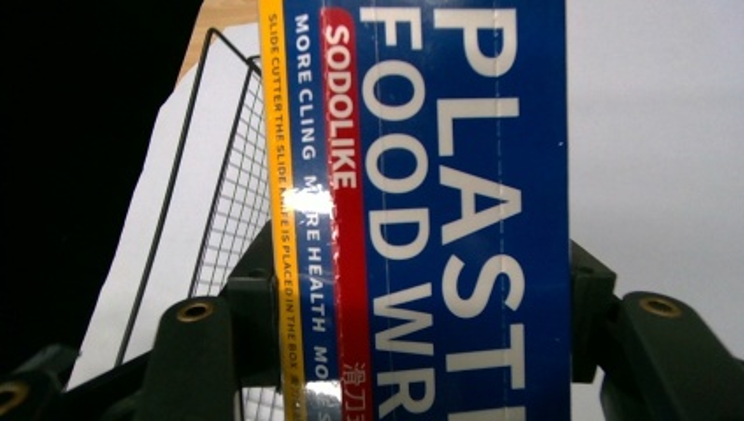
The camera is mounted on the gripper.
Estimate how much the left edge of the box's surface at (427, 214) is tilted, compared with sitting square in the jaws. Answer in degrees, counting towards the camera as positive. 1
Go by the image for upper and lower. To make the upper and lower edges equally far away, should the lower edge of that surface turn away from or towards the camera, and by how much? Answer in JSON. {"turn": "towards", "degrees": 7}
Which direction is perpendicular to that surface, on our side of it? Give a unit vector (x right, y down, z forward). x=0.02, y=0.10, z=-0.99
